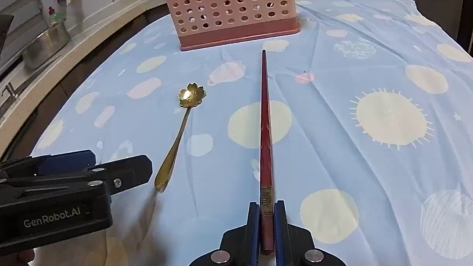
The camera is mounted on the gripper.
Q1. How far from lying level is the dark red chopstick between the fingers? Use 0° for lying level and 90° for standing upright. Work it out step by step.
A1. Ends: lower x=268, y=255; upper x=263, y=49
Axis, upper to lower (right, down, forward): (-0.07, 0.67, -0.74)
Up: (-0.24, -0.71, -0.67)
Result: 2°

